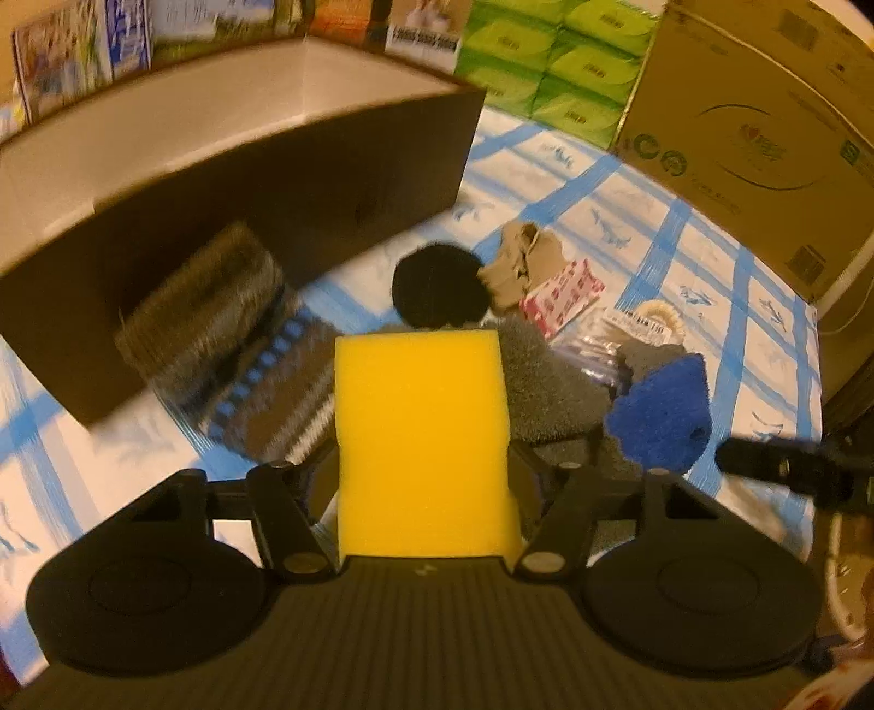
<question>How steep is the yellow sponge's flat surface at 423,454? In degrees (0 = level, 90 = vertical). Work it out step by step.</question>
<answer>Normal (right, down, forward): [0.01, -0.36, -0.93]
Up: [0.18, -0.57, -0.80]
Result: 17°</answer>
